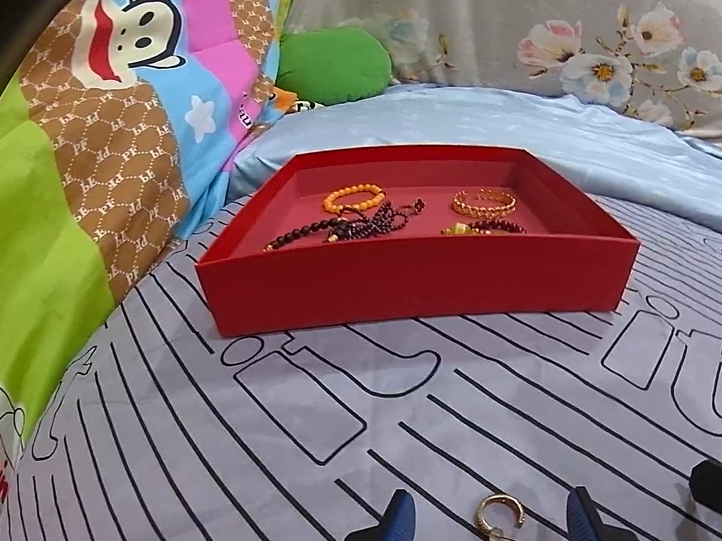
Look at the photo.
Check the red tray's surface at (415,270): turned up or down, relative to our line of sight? Down
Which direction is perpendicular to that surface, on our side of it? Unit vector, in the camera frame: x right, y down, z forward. x=-0.05, y=0.53, z=-0.85
